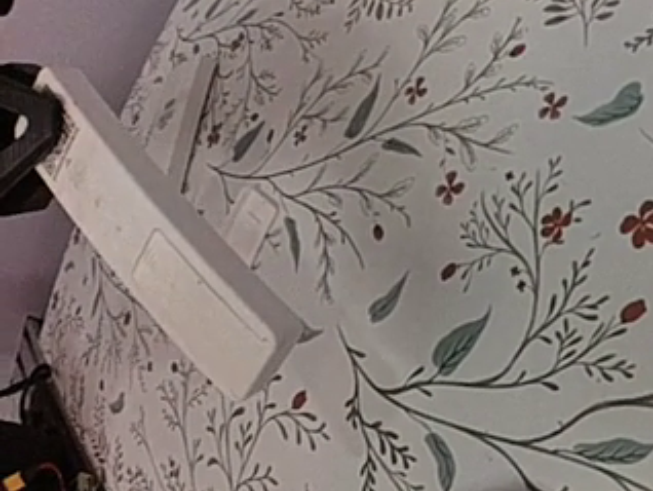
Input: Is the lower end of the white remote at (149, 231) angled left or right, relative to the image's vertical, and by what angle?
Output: 37° right.
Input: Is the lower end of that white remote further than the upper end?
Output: No.
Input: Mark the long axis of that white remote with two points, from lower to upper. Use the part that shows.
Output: (271, 379) and (41, 70)
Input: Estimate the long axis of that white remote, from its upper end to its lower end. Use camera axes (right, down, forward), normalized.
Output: x=0.66, y=0.71, z=-0.24
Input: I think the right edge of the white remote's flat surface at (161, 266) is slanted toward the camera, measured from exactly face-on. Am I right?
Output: Yes.
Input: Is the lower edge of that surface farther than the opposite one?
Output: Yes.
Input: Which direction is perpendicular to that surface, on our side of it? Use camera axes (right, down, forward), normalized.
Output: x=-0.47, y=0.15, z=-0.87
